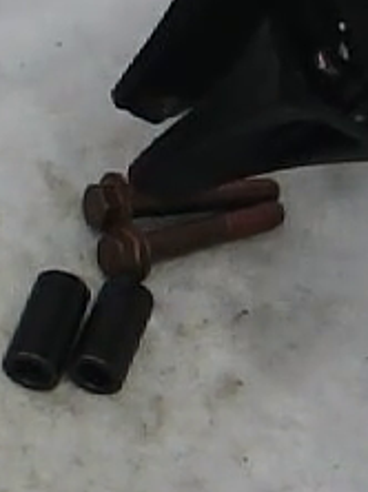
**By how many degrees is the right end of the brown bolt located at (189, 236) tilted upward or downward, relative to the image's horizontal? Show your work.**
Ends: right (285, 213); left (97, 259)
Result: Up by 14 degrees

